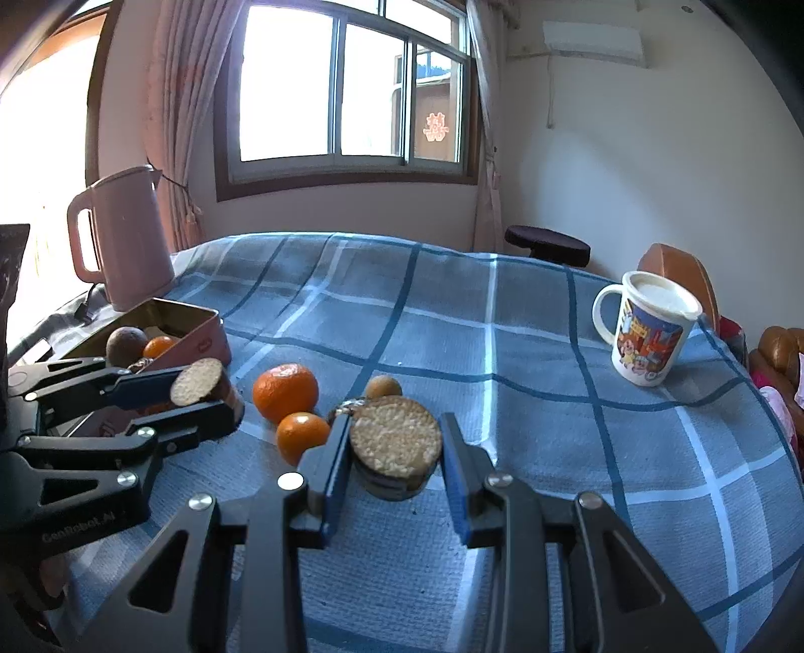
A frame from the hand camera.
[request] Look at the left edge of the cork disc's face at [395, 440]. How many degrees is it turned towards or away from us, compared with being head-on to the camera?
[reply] towards by 6 degrees
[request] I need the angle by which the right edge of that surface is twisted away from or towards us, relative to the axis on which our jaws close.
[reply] away by 5 degrees
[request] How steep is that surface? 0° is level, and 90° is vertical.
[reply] 12 degrees
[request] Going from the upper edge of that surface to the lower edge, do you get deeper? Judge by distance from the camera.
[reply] no
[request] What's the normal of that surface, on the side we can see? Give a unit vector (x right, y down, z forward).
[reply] [0.10, -0.75, -0.66]
